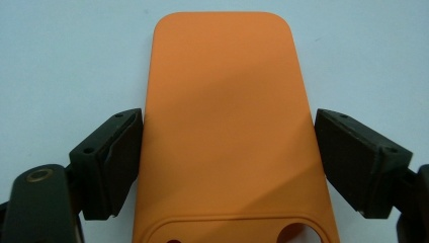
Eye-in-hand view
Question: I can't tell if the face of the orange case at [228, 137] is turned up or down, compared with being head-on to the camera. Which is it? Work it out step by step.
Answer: Normal (right, down, forward): [0.02, -0.39, -0.92]
Result: Up.

